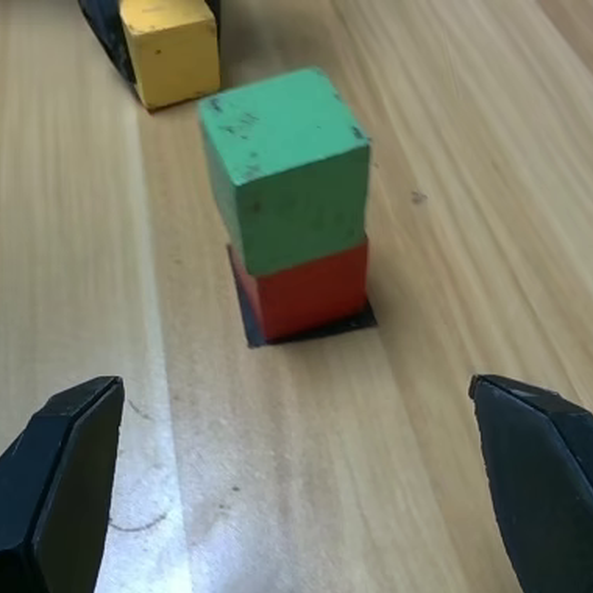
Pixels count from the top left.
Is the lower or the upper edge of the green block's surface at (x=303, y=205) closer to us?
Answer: Upper
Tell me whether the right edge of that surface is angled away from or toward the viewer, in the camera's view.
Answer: Away
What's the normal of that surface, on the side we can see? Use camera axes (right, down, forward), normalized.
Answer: [0.34, 0.72, -0.61]
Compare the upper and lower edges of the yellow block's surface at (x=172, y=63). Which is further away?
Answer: Lower
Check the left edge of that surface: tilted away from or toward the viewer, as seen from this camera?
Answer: Toward
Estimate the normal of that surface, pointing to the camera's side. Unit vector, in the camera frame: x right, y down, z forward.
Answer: [0.35, 0.68, -0.64]
